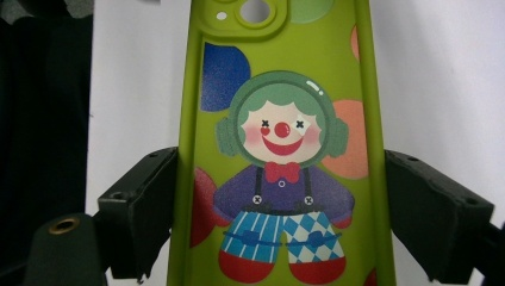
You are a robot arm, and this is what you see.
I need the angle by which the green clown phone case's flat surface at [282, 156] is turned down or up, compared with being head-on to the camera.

11 degrees up.

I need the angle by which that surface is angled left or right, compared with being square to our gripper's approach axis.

1 degree left.

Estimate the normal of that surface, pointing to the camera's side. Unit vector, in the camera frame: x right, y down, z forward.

x=0.00, y=-0.23, z=-0.97

